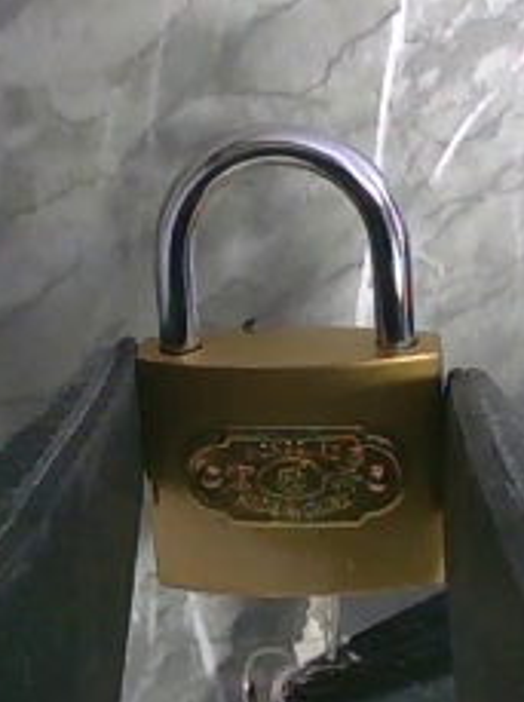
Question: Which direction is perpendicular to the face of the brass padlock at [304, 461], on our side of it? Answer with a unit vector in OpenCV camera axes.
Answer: [-0.09, 0.43, -0.90]

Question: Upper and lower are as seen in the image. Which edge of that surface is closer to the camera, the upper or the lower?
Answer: upper

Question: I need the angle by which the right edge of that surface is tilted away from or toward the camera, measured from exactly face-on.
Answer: toward by 4°

